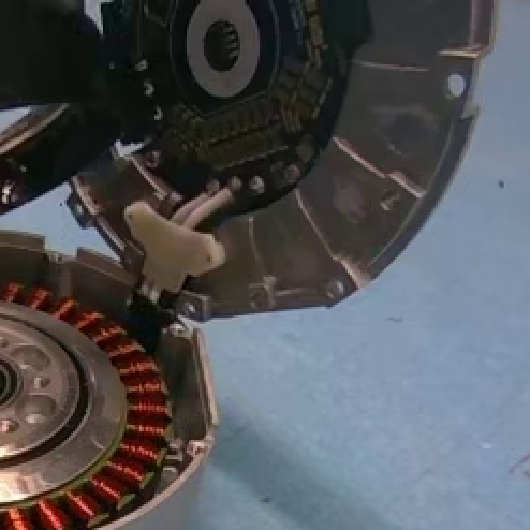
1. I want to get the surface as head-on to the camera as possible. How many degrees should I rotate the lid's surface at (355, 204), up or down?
Turn it 11 degrees up
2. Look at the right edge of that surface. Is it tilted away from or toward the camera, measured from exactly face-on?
Toward
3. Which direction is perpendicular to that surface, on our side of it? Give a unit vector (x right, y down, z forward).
x=-0.69, y=0.19, z=-0.70
